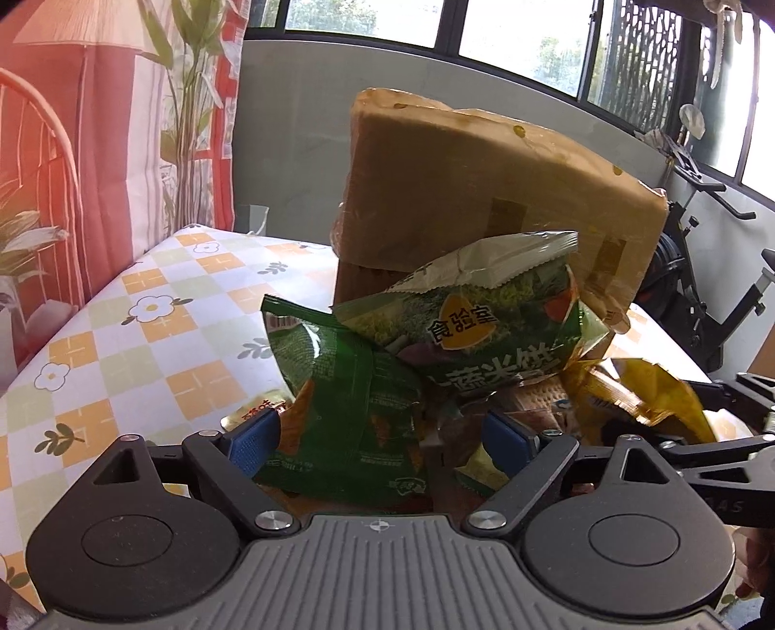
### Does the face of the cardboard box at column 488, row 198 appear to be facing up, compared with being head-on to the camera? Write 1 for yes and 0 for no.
0

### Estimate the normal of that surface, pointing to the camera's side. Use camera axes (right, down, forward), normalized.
(0.02, 0.53, -0.85)

